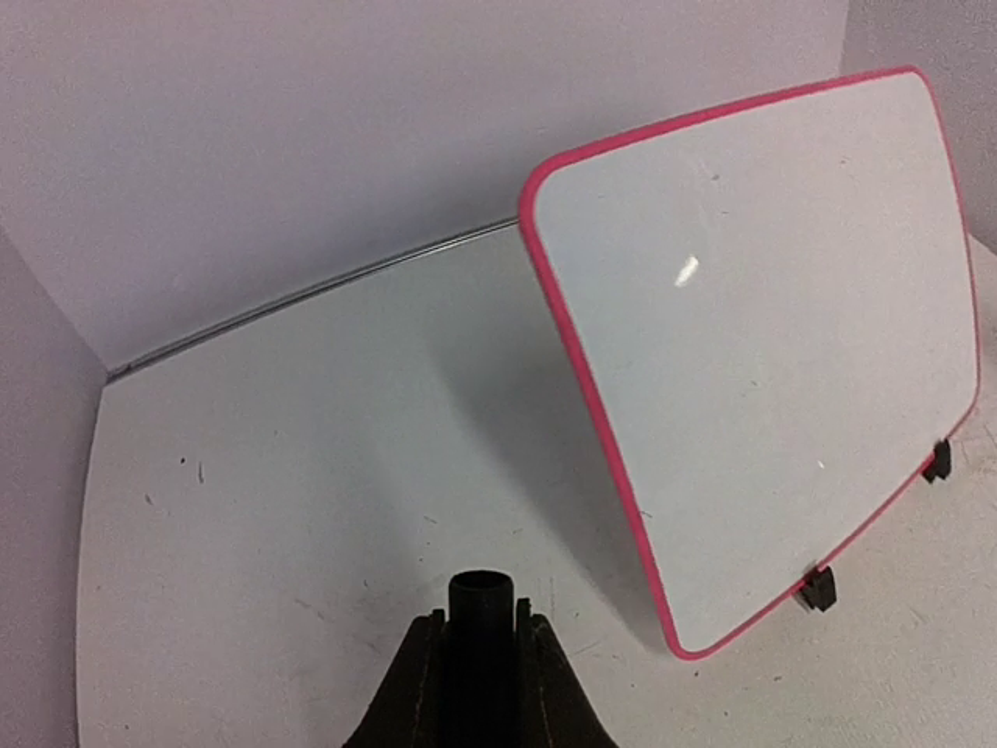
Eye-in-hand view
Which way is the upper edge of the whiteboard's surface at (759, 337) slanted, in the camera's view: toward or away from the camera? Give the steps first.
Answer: Normal (right, down, forward): [0.28, 0.16, -0.95]
Result: toward
